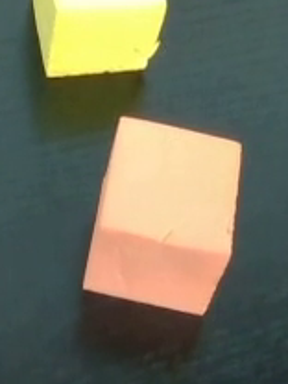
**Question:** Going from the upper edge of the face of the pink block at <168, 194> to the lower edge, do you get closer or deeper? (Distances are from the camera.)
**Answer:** closer

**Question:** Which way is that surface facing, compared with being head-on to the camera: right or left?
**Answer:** right

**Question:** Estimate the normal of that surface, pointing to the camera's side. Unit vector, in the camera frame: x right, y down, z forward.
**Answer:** x=0.19, y=-0.42, z=-0.89

